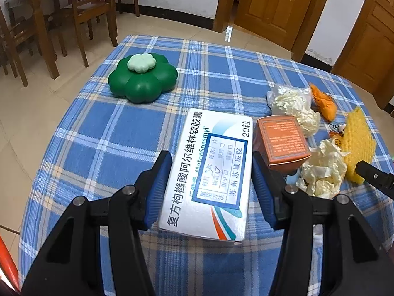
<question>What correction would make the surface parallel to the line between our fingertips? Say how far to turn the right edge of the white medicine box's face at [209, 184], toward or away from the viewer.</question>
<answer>turn it toward the viewer by 2°</answer>
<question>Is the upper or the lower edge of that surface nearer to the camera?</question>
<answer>lower</answer>
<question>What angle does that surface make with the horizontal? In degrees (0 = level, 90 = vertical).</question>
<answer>7°</answer>
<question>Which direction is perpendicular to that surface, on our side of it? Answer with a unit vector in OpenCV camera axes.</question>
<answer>[-0.01, -0.48, -0.88]</answer>
